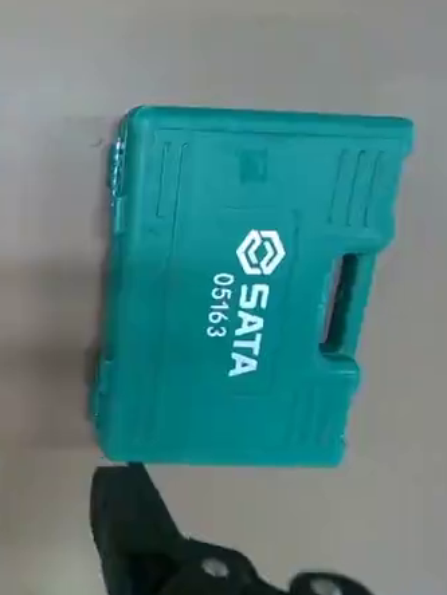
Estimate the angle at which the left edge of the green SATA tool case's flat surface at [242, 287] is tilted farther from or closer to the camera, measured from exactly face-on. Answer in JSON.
{"direction": "closer", "degrees": 24}
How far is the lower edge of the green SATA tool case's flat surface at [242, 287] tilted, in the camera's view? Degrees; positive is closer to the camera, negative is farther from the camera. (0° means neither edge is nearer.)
-13
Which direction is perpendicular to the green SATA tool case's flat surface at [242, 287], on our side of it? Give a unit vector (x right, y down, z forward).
(0.37, 0.23, -0.90)
